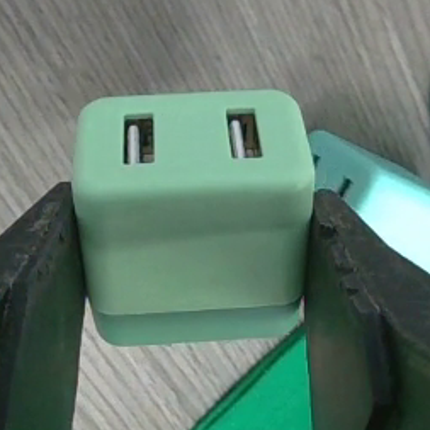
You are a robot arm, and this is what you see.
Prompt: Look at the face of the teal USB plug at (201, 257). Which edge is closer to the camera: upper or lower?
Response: upper

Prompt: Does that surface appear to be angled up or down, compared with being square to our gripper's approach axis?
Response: up

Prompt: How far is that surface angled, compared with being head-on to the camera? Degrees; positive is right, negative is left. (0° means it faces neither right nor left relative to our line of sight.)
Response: 5

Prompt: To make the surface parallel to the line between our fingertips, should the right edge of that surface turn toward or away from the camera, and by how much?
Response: turn it 3 degrees toward the camera

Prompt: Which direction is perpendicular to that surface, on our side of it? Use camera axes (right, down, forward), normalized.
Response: (0.07, 0.70, -0.71)

